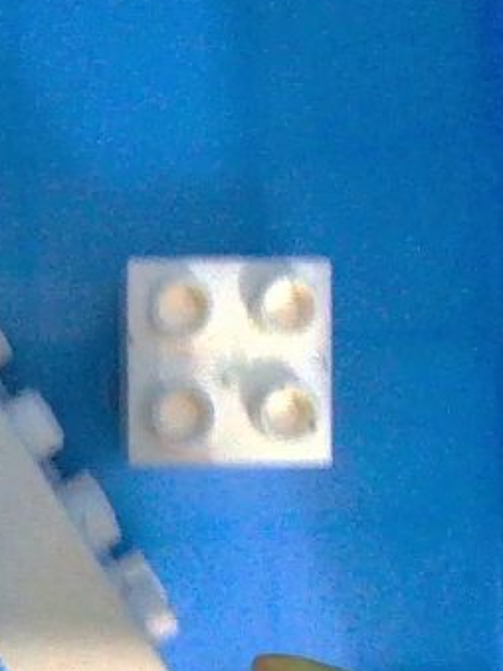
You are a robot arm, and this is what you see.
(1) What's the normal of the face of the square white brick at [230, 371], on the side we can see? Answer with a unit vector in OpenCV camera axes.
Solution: (0.22, -0.02, -0.97)
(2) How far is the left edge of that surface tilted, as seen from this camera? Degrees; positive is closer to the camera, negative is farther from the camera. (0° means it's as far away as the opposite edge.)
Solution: 11
